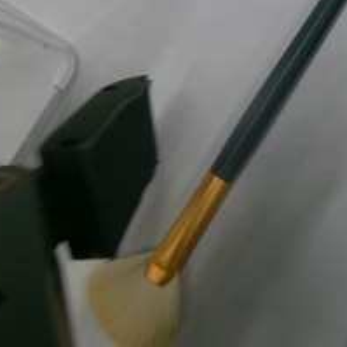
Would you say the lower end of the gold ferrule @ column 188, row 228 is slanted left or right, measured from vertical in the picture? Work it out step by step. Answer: Ends: lower column 153, row 282; upper column 220, row 178
Result: left
